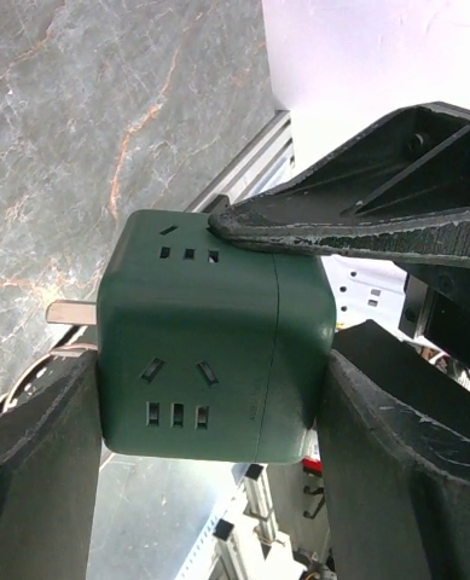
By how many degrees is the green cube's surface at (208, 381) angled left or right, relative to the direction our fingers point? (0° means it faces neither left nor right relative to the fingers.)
1 degree left

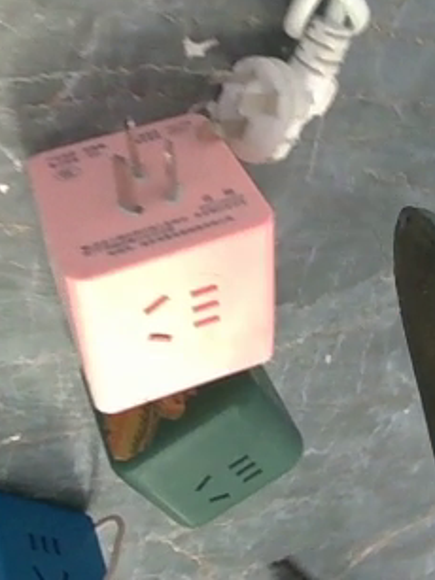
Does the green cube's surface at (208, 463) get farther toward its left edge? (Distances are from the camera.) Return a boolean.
false

